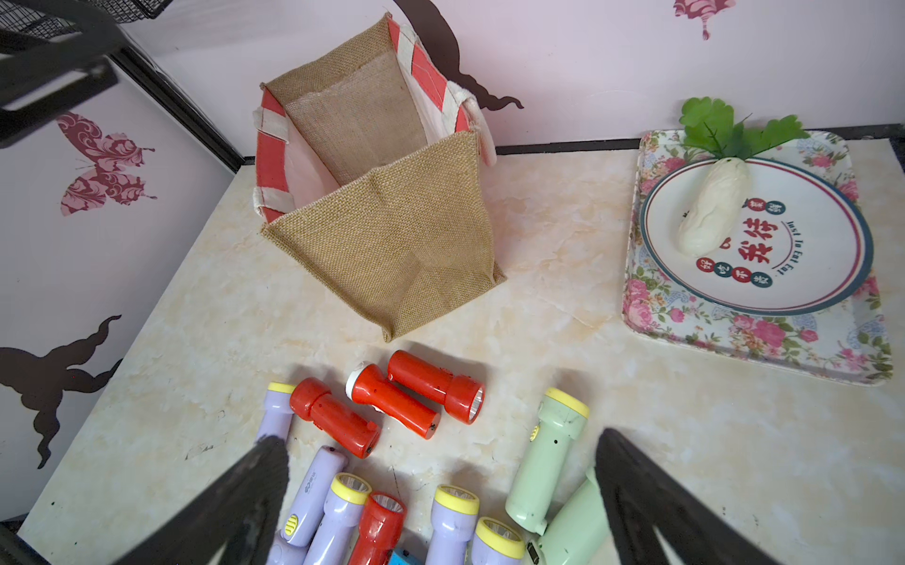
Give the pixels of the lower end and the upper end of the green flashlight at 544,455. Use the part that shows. 519,524 and 567,394
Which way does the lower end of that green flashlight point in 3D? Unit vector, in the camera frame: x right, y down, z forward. x=-0.46, y=0.87, z=-0.21
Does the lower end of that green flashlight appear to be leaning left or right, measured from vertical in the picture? left
